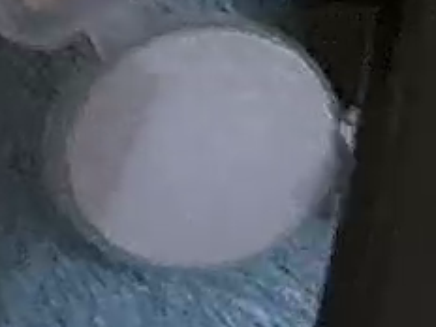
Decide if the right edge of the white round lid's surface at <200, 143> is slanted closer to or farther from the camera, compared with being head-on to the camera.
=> farther from the camera
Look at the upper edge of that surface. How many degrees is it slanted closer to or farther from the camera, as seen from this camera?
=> 6° closer to the camera
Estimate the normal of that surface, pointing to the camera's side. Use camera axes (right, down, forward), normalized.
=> x=0.20, y=0.13, z=-0.97
